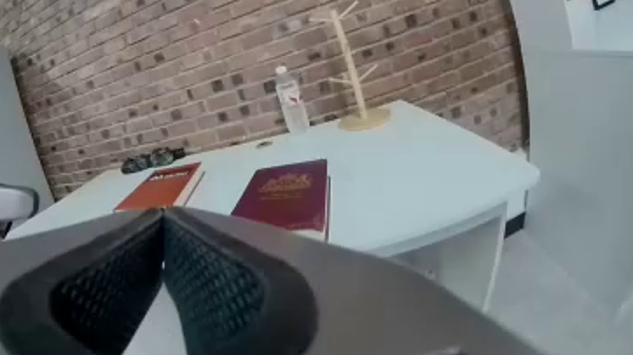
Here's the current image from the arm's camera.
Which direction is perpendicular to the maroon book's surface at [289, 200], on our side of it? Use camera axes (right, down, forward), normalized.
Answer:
x=-0.20, y=-0.87, z=-0.46
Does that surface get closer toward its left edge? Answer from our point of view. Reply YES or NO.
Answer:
NO
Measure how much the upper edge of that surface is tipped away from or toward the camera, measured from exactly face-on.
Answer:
away by 59 degrees
